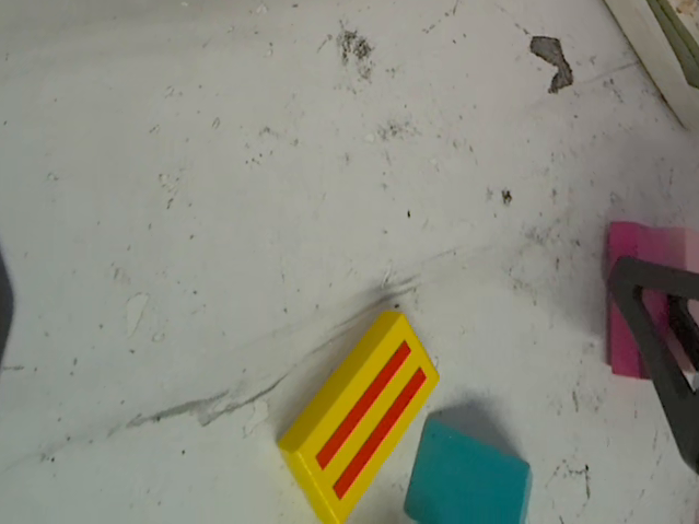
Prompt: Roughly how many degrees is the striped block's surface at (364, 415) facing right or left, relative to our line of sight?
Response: right by 32 degrees

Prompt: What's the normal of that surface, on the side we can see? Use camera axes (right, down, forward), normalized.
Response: x=0.51, y=0.02, z=-0.86

